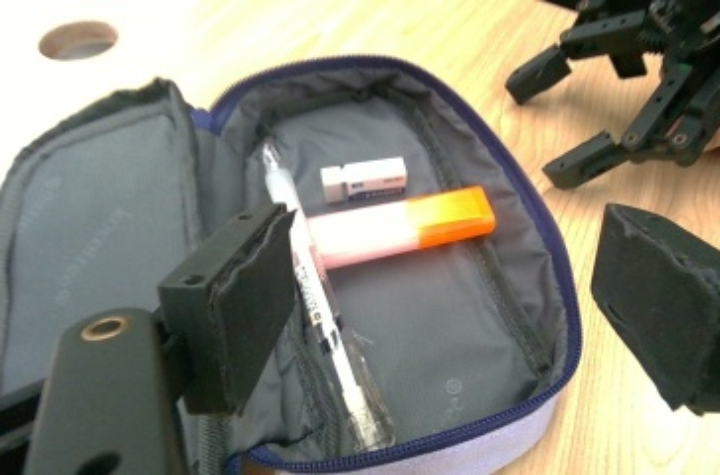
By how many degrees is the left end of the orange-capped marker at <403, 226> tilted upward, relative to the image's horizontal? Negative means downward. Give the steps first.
Ends: left <312, 243>; right <492, 210>
Result: -11
